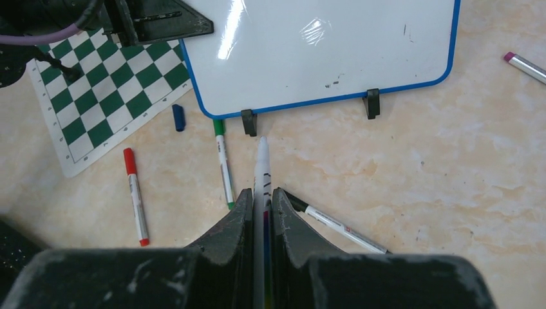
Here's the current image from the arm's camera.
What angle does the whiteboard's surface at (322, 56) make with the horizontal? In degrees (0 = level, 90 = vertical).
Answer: 46°
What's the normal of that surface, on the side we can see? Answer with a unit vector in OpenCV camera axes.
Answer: (-0.04, 0.43, -0.90)
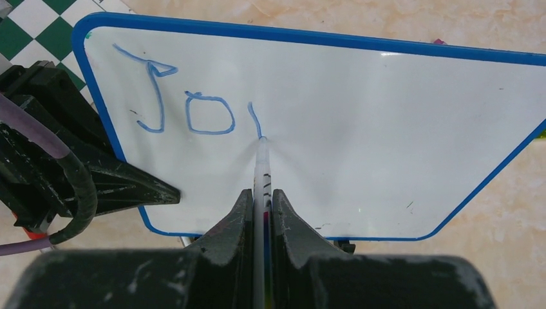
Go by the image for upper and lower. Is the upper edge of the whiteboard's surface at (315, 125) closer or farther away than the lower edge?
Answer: closer
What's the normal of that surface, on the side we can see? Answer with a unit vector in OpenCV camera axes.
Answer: (0.03, 0.72, -0.70)
